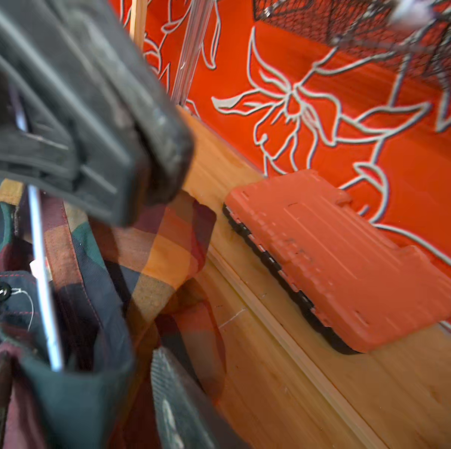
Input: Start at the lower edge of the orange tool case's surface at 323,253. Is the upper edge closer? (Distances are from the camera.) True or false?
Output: false
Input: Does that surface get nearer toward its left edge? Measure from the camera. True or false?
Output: true
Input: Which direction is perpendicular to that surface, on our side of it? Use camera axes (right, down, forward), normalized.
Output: [0.35, -0.63, -0.69]
